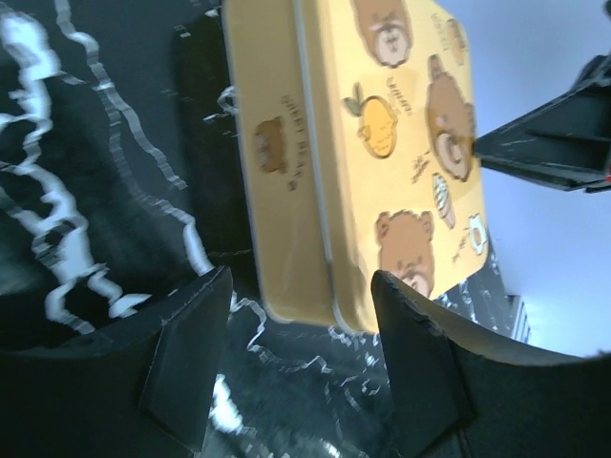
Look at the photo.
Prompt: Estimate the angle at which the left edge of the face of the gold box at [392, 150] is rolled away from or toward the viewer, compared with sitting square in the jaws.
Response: 47 degrees toward the viewer

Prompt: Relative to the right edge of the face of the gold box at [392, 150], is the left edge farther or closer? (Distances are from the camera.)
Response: Closer

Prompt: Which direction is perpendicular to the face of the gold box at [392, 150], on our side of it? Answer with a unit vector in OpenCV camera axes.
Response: (0.73, -0.06, -0.68)

